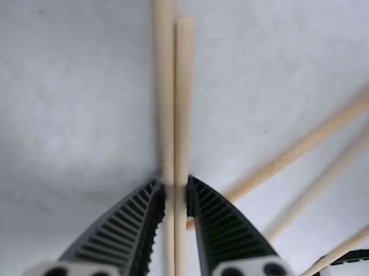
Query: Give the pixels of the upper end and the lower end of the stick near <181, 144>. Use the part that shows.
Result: <184, 17> and <178, 275>
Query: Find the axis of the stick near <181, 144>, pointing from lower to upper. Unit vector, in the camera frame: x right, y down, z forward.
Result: x=0.02, y=-0.87, z=-0.49
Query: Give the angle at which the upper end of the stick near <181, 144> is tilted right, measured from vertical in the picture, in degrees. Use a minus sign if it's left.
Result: 1
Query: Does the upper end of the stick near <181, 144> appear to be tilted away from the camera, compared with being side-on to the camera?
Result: no
